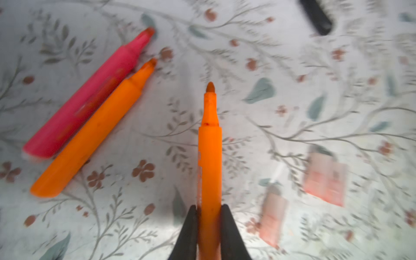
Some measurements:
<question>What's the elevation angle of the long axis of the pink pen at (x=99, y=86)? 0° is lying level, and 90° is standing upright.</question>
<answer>1°</answer>
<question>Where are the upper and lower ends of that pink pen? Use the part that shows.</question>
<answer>(x=153, y=28) and (x=30, y=160)</answer>
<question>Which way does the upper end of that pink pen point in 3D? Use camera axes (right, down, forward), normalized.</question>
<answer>(0.62, -0.77, 0.14)</answer>
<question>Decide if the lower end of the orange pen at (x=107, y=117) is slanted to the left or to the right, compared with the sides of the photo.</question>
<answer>Left</answer>
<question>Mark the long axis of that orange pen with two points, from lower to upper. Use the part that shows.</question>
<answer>(x=41, y=197) and (x=155, y=58)</answer>
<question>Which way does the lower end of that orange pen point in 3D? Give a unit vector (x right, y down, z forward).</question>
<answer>(-0.60, 0.79, -0.13)</answer>
